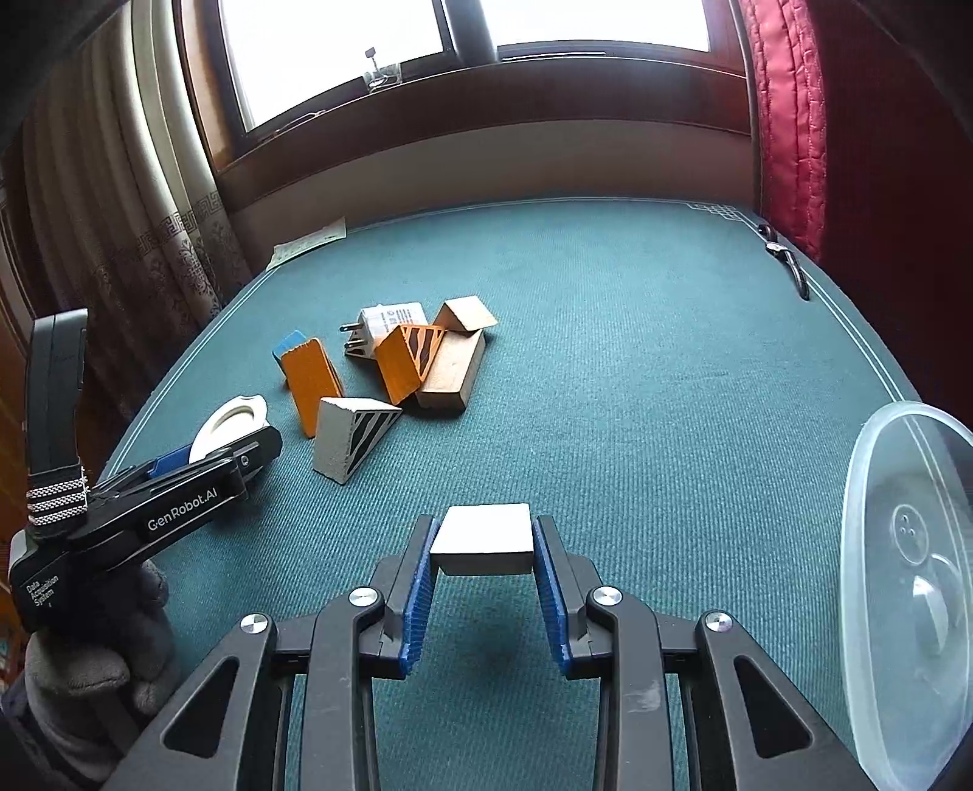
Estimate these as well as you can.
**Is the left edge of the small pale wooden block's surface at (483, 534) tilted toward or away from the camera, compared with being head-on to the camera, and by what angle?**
4 deg away

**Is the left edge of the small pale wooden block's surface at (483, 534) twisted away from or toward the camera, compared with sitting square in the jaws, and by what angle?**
2 deg away

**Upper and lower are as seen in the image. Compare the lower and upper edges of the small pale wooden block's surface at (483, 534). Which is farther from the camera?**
upper

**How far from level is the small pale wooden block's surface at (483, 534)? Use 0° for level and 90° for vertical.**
34 deg

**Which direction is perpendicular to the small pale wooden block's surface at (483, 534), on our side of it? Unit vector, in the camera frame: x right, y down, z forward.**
[-0.03, -0.98, -0.20]

